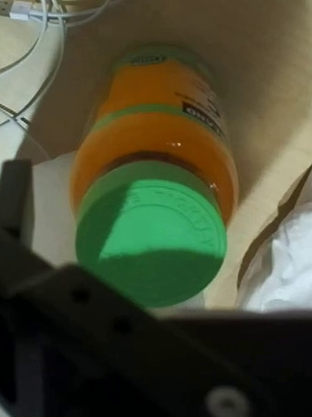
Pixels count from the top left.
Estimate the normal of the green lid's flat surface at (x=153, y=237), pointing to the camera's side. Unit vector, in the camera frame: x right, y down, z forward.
x=0.06, y=0.46, z=-0.89
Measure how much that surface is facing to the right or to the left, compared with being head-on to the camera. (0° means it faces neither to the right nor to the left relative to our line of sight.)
To the right by 4 degrees.
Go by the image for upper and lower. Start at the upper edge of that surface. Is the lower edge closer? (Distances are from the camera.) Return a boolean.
False
